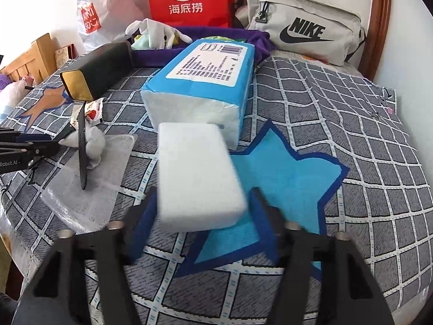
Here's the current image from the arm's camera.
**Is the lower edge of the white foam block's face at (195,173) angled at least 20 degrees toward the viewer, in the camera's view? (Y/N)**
Y

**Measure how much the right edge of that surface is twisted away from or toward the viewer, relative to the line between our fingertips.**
3 degrees away

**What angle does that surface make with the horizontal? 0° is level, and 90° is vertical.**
7 degrees

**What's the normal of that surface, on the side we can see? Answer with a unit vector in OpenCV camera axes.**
x=0.10, y=-0.62, z=-0.78

